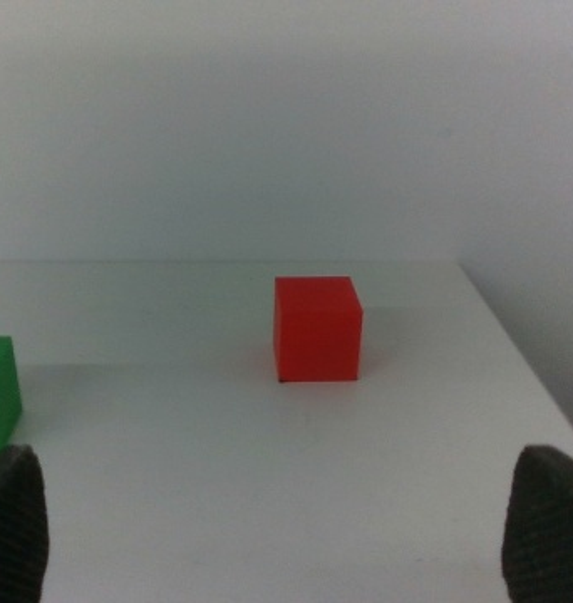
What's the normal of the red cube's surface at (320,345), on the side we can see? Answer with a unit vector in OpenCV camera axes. [0.09, 0.46, -0.88]
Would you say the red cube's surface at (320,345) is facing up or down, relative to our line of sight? Down
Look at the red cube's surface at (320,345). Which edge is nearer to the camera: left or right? Left
